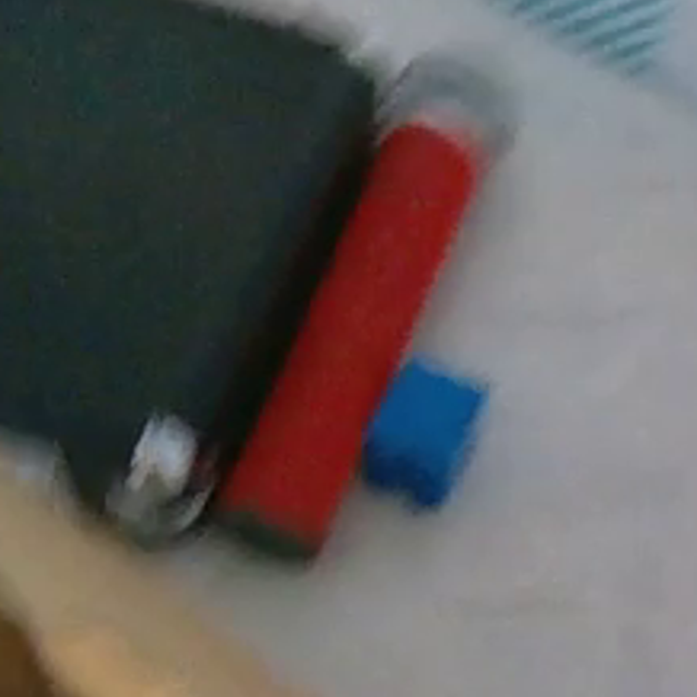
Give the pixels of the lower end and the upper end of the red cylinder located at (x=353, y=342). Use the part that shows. (x=263, y=547) and (x=449, y=126)
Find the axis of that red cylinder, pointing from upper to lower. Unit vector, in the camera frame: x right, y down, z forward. (-0.35, 0.76, -0.54)
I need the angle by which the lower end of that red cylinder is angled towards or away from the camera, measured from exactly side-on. towards by 34 degrees
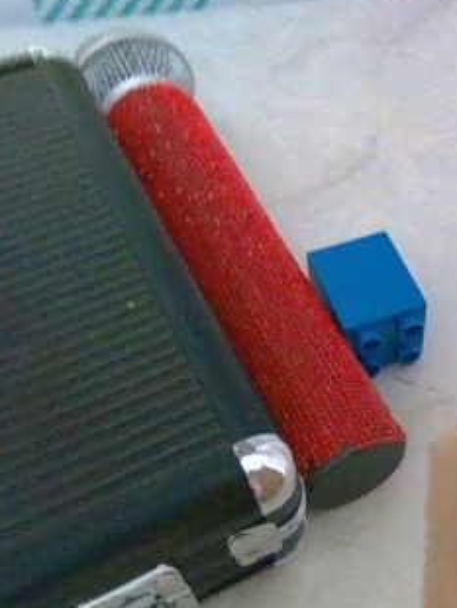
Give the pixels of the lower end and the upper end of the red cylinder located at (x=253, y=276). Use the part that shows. (x=374, y=488) and (x=114, y=30)
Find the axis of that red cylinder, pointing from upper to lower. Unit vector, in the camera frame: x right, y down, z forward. (0.37, 0.71, -0.60)
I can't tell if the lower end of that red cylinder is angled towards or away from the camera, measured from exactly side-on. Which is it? towards
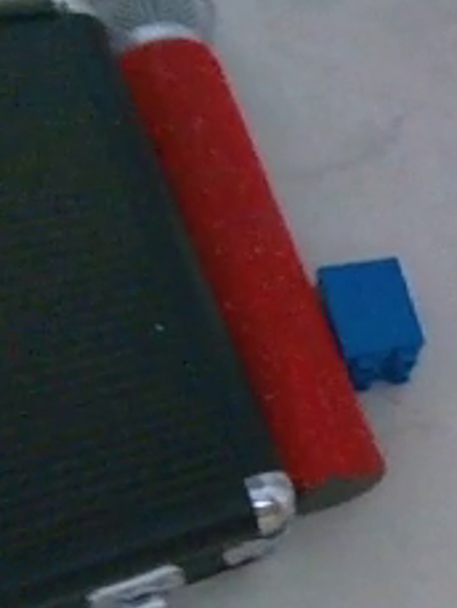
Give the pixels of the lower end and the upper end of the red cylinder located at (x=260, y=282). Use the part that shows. (x=348, y=499) and (x=161, y=39)
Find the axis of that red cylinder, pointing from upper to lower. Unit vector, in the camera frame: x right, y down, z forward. (0.31, 0.87, -0.39)
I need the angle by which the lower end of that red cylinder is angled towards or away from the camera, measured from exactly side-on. towards by 25 degrees
